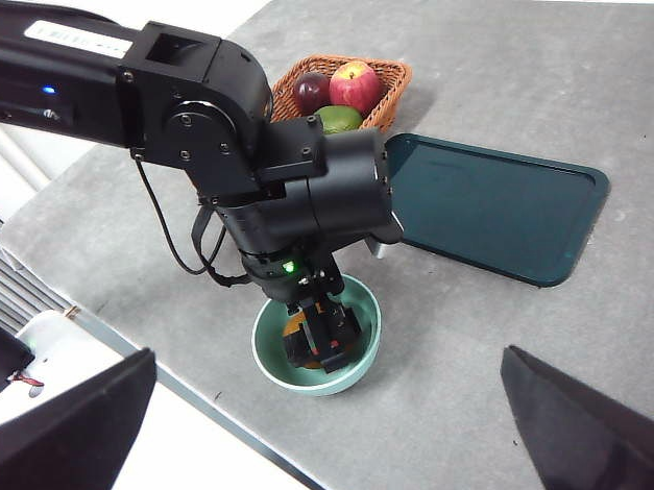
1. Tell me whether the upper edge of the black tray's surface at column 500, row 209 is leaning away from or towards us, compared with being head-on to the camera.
away
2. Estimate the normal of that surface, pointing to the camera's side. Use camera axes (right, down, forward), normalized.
(-0.27, -0.62, -0.74)
